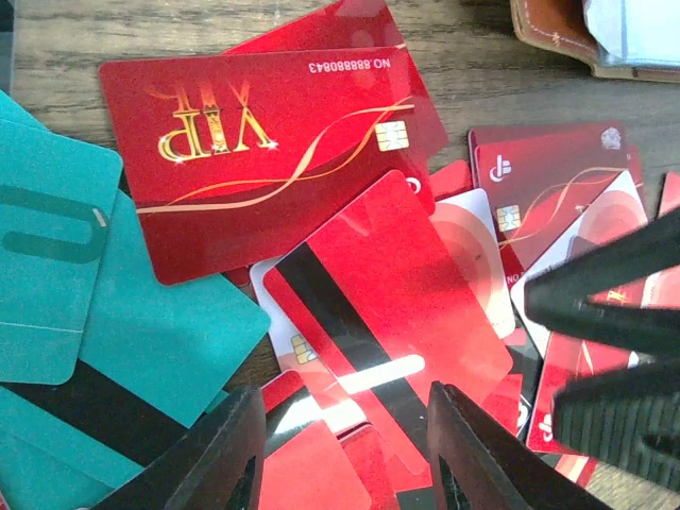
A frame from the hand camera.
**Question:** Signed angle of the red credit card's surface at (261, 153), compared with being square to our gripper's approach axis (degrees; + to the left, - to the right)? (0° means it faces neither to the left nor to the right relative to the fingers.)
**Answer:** -28

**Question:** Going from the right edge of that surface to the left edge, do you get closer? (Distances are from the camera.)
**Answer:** Yep.

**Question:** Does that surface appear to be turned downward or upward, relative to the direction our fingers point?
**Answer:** Up.

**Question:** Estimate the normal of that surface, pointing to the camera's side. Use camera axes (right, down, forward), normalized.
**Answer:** x=0.42, y=0.01, z=-0.91

